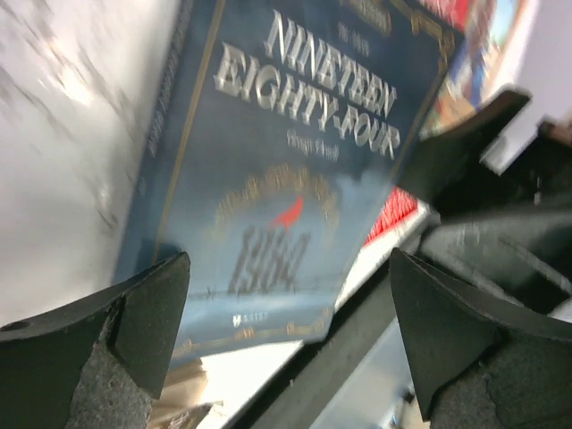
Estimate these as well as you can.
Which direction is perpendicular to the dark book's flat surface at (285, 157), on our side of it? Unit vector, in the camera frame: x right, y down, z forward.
(0.58, 0.39, -0.71)
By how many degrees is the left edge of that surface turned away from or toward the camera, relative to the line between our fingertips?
toward by 36 degrees
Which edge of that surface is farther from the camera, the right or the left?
right
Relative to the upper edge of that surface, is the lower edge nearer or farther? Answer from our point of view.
farther
